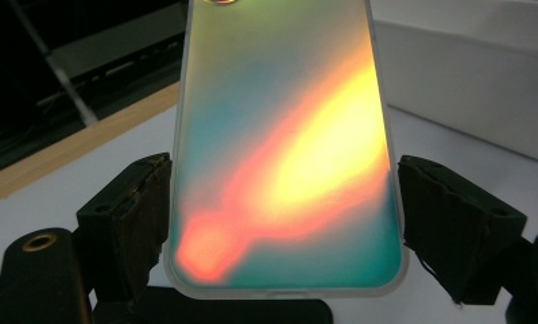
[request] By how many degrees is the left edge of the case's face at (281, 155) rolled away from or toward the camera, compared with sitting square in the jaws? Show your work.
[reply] Normal (right, down, forward): (-0.02, -0.25, -0.97)
Line between the fingertips: (1.00, 0.00, 0.04)
Result: 4° away
